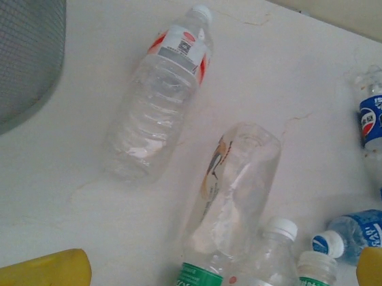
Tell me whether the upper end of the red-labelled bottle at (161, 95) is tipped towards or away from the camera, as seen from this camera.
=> Away
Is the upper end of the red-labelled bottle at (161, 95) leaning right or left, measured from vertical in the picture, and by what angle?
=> 27° right
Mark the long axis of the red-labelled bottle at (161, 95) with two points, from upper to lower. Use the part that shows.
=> (206, 7) and (120, 178)
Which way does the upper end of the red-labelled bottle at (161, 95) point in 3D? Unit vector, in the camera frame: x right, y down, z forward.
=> x=0.33, y=-0.83, z=0.45
